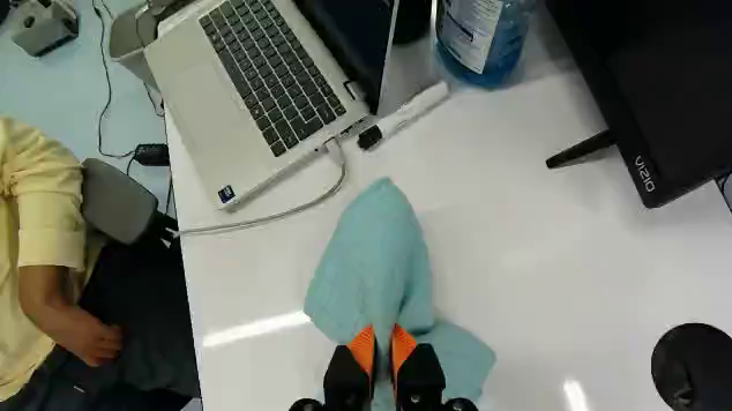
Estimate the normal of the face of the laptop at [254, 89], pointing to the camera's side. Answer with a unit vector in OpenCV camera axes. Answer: x=-0.18, y=-0.42, z=-0.89
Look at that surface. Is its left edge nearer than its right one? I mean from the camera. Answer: No.
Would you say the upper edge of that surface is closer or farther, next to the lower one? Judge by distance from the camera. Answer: Farther.
